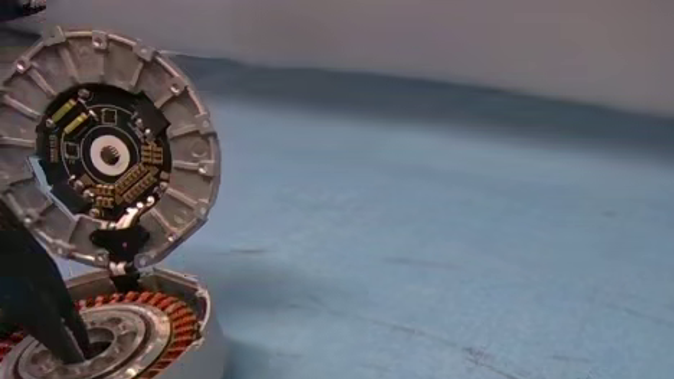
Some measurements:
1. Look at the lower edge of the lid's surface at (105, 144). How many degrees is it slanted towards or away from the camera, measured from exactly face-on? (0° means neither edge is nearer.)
0°.
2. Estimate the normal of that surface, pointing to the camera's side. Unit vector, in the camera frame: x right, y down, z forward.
x=0.15, y=0.05, z=-0.99
